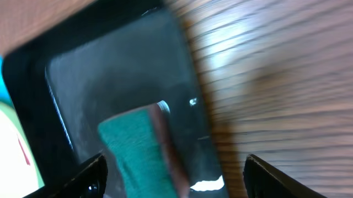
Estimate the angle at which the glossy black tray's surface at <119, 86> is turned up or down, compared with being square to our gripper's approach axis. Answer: 13° up
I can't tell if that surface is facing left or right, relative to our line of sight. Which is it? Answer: left
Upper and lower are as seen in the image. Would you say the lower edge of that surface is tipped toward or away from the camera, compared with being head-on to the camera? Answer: away
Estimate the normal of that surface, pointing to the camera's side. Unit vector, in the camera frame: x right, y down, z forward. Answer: [-0.32, 0.20, -0.93]
